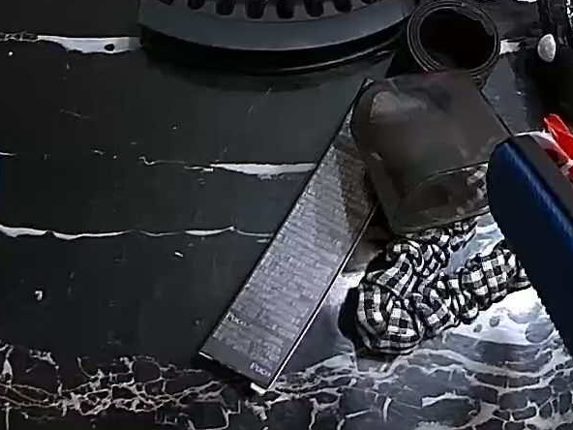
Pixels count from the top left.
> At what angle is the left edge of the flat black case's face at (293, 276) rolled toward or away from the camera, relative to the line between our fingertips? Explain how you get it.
Normal (right, down, forward): x=0.09, y=-0.27, z=-0.96
Line between the fingertips: x=0.99, y=-0.02, z=0.10
Result: 0°
